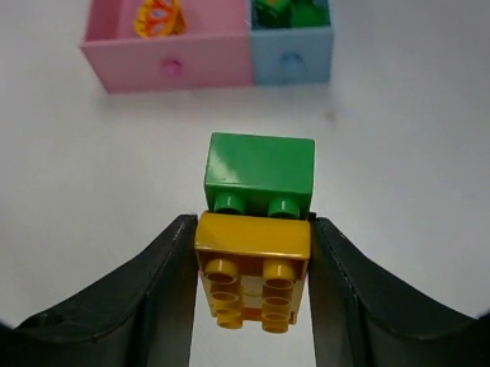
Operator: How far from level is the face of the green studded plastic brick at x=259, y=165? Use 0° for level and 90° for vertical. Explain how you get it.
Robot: Normal (right, down, forward): [-0.03, -0.49, -0.87]
Up: [-0.09, -0.42, -0.90]
Result: 6 deg.
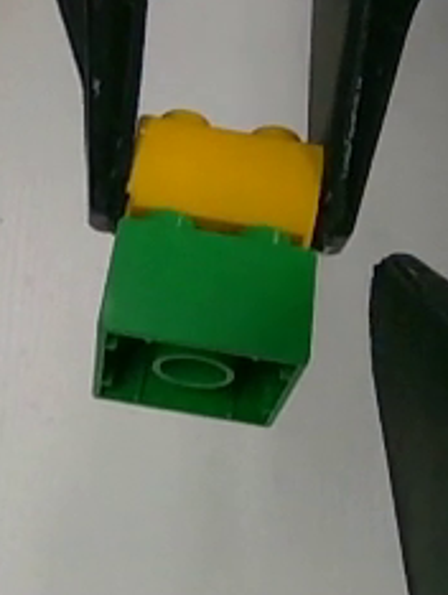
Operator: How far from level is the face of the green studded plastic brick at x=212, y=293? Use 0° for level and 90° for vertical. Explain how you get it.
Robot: Normal (right, down, forward): [0.14, -0.38, -0.91]
Up: [0.18, -0.38, -0.91]
Result: 2 deg.
